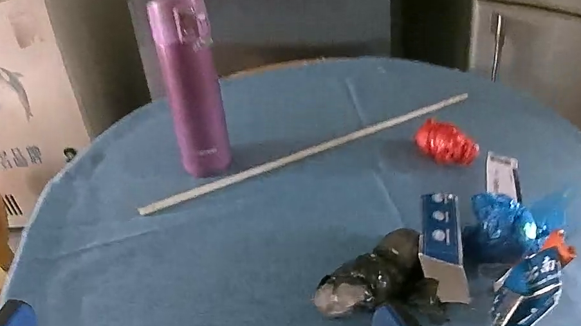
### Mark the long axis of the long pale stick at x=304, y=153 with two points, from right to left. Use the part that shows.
x=467, y=95 and x=139, y=213

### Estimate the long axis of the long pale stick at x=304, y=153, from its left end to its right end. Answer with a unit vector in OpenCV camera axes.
[0.86, -0.31, 0.41]

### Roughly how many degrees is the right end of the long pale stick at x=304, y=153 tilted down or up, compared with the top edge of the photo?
20 degrees up

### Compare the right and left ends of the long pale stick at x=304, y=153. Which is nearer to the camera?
Left

